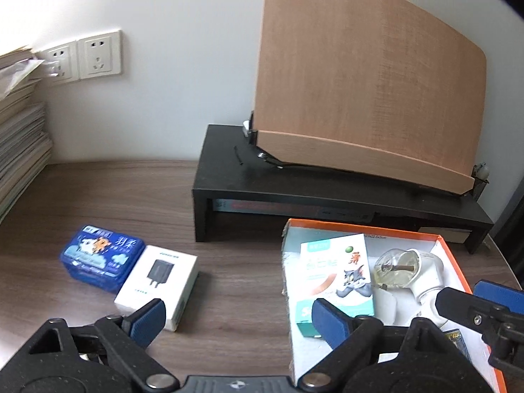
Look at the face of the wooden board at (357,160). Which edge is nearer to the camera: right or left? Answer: Left.
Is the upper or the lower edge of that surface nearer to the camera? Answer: Upper.
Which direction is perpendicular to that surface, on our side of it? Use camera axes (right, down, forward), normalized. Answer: [0.11, 0.35, -0.93]
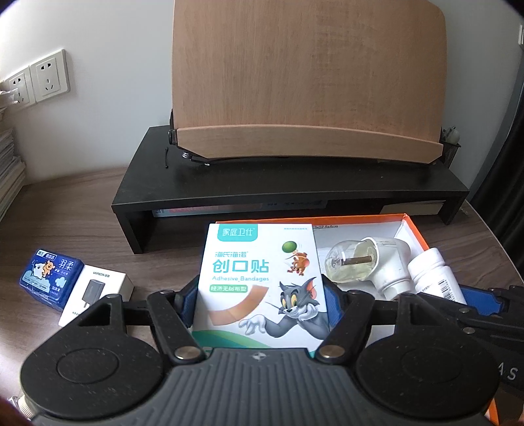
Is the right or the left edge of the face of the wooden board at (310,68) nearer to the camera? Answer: Left.
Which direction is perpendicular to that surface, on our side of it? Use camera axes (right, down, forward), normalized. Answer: [0.17, 0.45, -0.87]
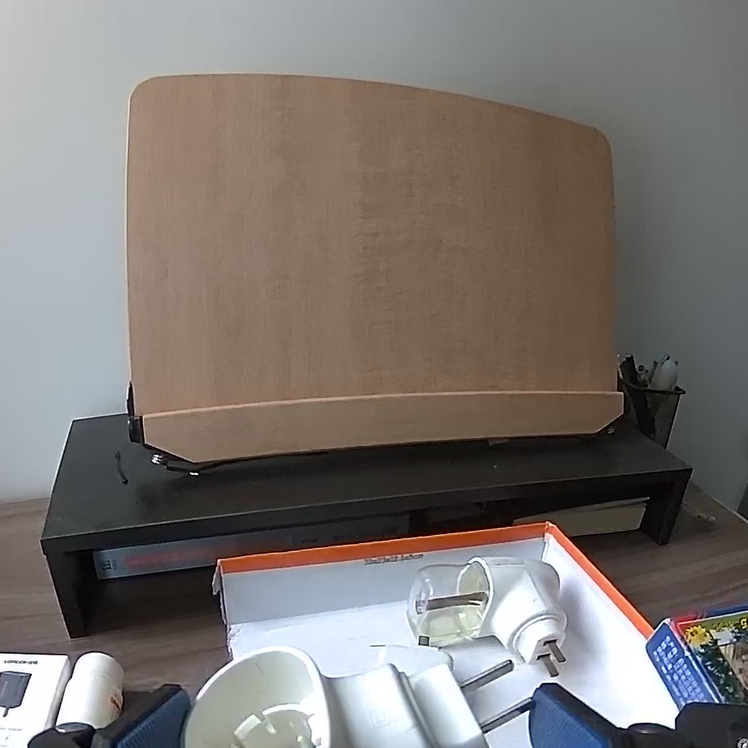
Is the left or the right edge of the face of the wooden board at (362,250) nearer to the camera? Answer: Left.
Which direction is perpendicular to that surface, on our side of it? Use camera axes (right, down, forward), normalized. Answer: [0.33, 0.03, -0.94]
